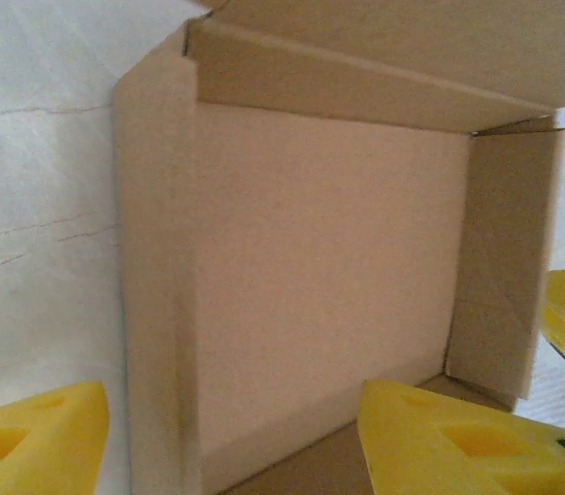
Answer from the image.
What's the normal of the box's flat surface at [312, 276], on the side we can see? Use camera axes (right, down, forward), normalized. x=0.68, y=0.17, z=-0.71
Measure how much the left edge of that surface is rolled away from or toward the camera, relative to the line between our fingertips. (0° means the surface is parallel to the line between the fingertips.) 36° toward the camera.
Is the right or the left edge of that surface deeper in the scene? The right edge.
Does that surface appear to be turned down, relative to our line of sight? Yep.
